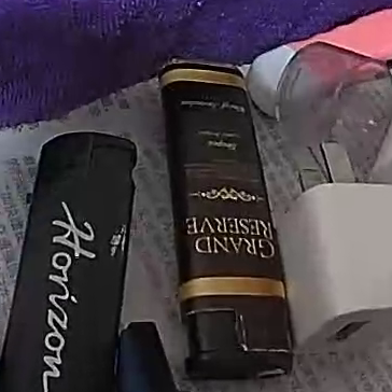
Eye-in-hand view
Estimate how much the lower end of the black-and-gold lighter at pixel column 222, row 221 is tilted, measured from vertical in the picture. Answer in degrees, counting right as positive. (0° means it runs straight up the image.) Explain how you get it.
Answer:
Ends: lower column 237, row 381; upper column 200, row 61
Result: 7
